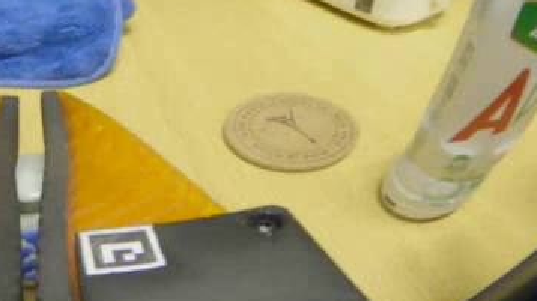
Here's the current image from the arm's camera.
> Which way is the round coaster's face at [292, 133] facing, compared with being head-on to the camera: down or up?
Up
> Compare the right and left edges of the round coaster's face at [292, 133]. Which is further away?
Right
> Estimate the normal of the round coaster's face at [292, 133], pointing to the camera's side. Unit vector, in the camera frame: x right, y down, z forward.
x=0.20, y=-0.74, z=-0.65
